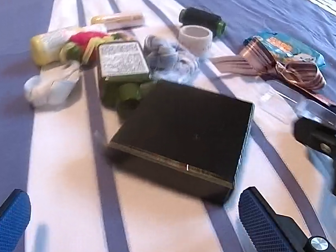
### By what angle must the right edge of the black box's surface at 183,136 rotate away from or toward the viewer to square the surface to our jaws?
turn it away from the viewer by 4°

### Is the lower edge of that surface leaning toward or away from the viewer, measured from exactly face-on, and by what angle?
toward the viewer by 42°

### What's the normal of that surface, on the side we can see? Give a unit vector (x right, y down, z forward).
x=0.04, y=-0.70, z=-0.71

